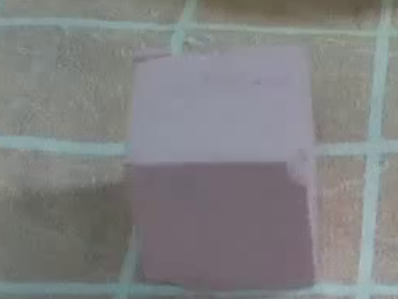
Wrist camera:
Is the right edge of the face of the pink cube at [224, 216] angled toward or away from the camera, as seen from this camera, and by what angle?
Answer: 8° toward the camera
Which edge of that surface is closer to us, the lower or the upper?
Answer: The upper edge
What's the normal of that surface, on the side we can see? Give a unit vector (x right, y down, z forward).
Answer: x=-0.11, y=0.68, z=-0.73
